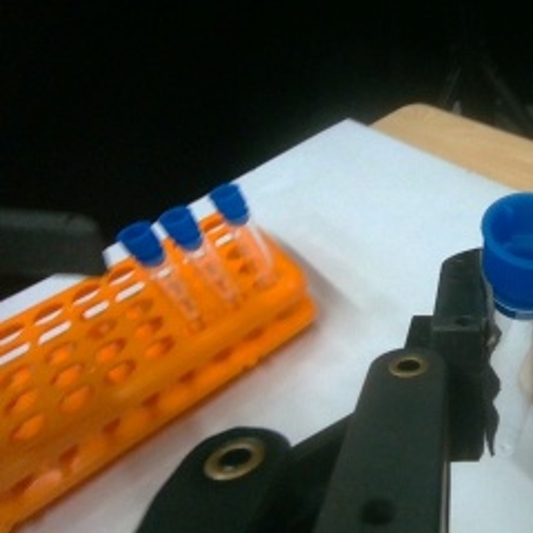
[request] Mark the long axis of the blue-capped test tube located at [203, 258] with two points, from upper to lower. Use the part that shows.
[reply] [168, 210] and [236, 303]
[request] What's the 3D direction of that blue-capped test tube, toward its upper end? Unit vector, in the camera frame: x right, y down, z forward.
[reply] [-0.34, -0.62, -0.71]
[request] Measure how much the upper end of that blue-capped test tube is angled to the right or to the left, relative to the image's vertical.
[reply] 36 degrees left.
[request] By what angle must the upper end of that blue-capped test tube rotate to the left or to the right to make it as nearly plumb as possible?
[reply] Turn it 5 degrees right.
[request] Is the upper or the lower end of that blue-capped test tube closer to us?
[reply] Upper.
